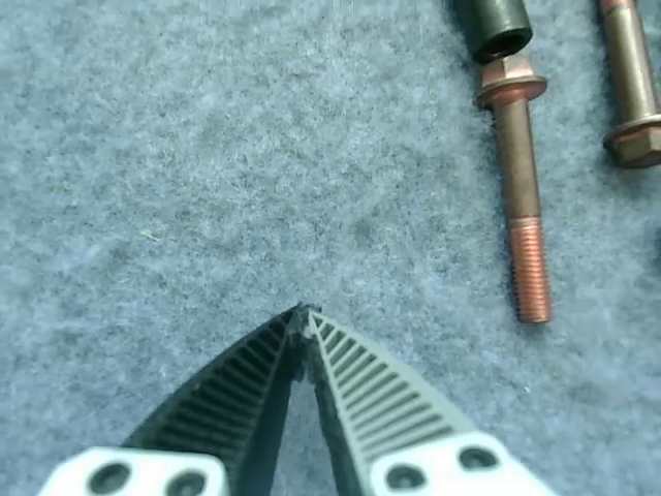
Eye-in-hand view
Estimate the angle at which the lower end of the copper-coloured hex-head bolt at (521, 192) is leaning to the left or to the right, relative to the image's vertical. 7 degrees right
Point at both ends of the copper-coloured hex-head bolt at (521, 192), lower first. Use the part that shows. (536, 322) and (505, 57)
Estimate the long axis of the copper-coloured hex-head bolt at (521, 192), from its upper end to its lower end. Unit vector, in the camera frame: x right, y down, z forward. [0.10, 0.99, -0.04]
